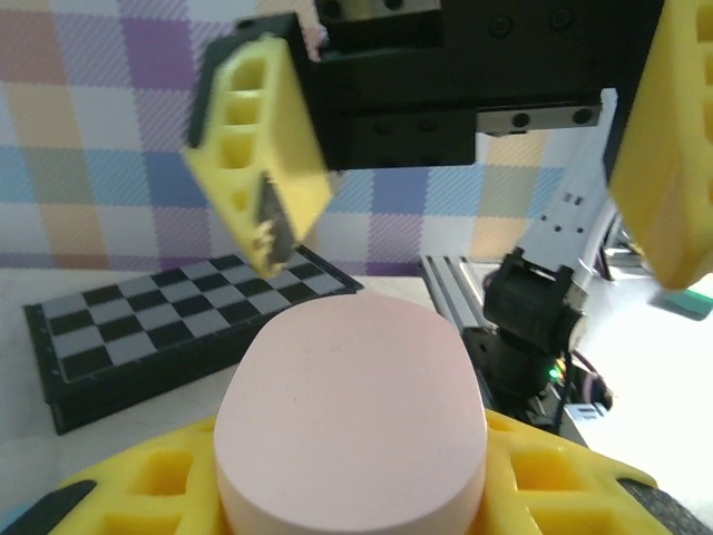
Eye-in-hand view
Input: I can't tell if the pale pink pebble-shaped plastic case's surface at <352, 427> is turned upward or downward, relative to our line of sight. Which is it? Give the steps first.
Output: Normal (right, down, forward): x=0.00, y=-0.91, z=-0.41
Result: Up.
